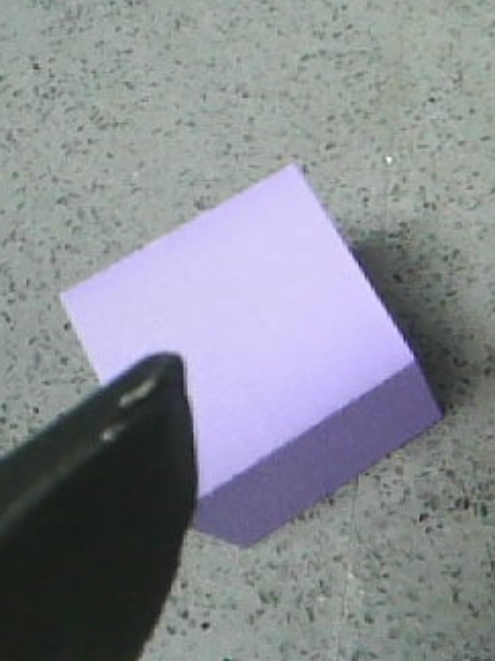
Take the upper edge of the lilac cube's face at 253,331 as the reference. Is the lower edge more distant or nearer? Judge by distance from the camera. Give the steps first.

Normal (right, down, forward): (-0.26, -0.28, -0.92)
Result: Nearer

